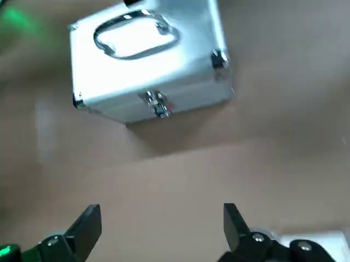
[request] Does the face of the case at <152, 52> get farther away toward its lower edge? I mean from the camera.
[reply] No.
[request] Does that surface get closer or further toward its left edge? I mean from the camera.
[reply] Further.
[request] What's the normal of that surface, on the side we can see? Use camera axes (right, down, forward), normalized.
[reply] (-0.28, -0.11, -0.95)
